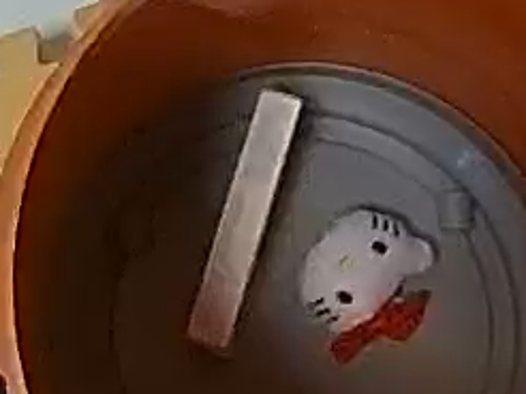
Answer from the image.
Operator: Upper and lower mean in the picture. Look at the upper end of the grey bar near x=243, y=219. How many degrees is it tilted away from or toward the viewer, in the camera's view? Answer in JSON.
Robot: {"direction": "away", "degrees": 4}
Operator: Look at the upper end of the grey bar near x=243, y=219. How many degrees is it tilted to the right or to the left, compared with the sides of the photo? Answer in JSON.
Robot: {"direction": "right", "degrees": 16}
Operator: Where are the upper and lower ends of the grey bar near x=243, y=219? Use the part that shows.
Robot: x=282, y=89 and x=206, y=350
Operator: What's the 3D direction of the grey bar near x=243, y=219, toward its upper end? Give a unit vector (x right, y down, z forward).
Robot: [0.28, -0.96, 0.09]
